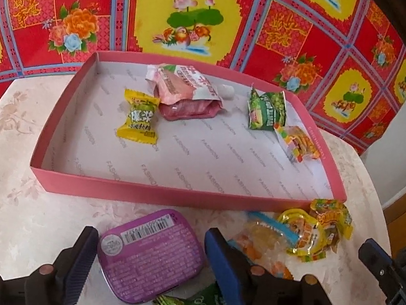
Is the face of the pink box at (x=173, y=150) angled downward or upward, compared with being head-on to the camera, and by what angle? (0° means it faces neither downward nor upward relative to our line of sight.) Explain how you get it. Normal (right, down, forward): x=0.33, y=-0.60, z=-0.73
Result: upward by 39 degrees
